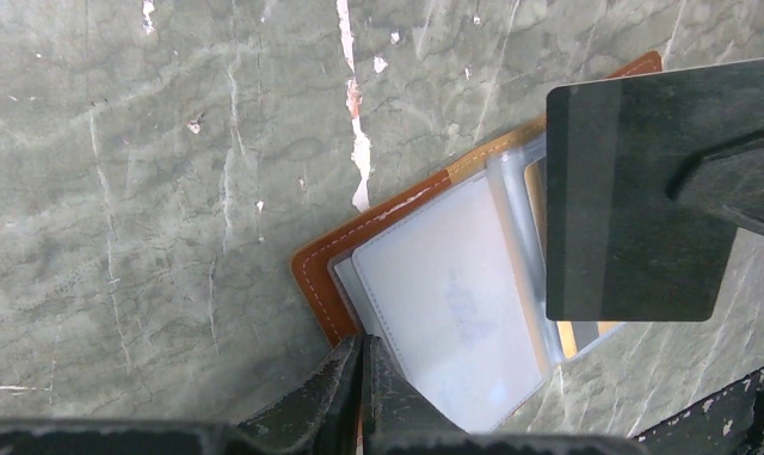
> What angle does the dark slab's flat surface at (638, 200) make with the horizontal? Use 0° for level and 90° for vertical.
44 degrees.
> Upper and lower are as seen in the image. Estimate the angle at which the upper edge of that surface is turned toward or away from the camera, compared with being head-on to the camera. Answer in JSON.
{"direction": "toward", "degrees": 27}
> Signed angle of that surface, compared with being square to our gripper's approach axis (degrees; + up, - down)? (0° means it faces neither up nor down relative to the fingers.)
12
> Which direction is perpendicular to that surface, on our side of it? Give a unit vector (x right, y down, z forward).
[-0.23, 0.49, -0.84]
